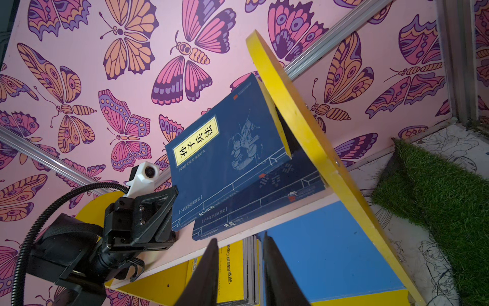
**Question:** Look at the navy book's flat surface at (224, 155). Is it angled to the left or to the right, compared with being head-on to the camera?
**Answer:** to the left

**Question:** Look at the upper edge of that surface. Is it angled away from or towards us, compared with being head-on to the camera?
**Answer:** away from us

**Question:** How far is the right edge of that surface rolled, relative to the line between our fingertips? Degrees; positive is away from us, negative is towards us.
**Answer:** -38

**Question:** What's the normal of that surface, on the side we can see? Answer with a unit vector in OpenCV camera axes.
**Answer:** x=-0.60, y=-0.29, z=-0.75

